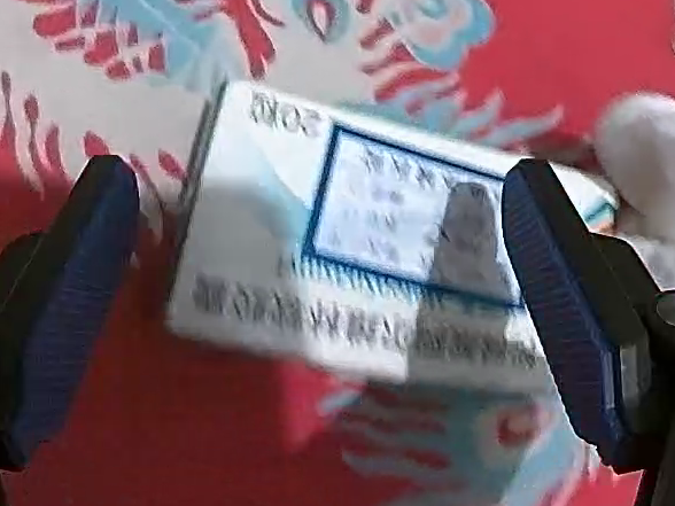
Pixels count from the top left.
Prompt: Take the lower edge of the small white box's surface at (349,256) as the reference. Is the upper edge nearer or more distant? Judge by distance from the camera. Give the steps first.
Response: Normal (right, down, forward): [0.30, -0.14, -0.94]
Result: more distant

